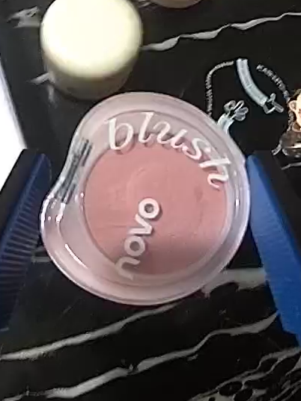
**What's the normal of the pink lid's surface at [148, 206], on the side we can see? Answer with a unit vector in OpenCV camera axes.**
[0.19, 0.00, -0.98]

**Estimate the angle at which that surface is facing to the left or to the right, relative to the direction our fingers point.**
12° right

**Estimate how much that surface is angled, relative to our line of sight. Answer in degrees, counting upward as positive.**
-1

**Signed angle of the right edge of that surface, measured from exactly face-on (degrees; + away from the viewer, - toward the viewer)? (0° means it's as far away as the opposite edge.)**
10

